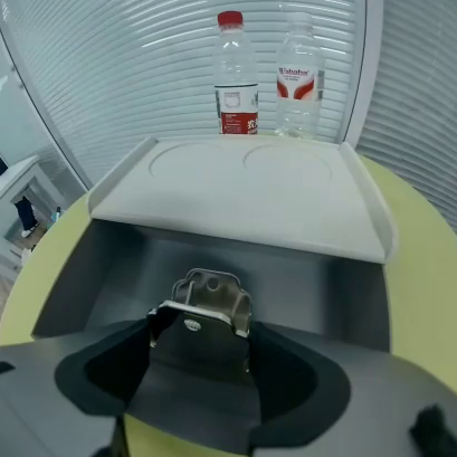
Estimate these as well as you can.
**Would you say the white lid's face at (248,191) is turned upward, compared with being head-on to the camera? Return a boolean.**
true

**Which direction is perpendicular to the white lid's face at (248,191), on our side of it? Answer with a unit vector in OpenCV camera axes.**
[-0.02, -0.61, -0.79]

